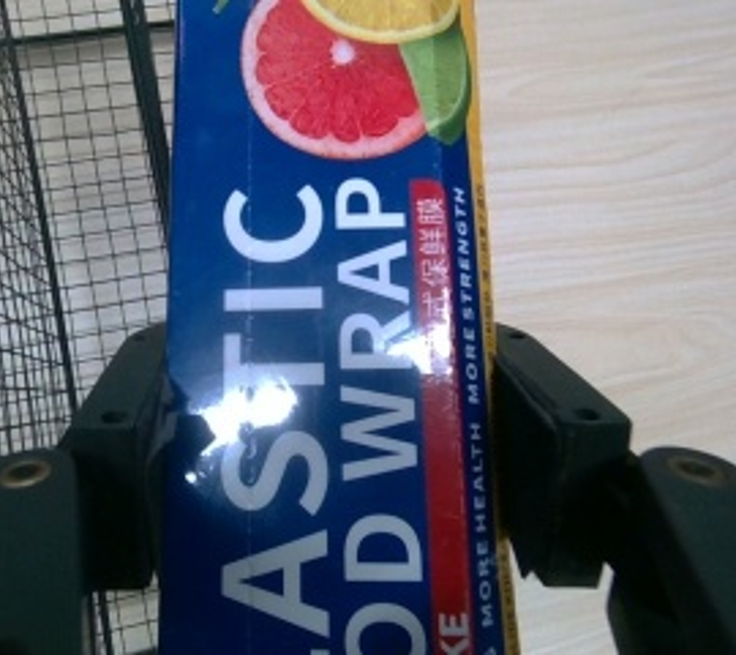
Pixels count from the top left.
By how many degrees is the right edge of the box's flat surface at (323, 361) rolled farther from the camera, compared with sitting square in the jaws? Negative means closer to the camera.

-4

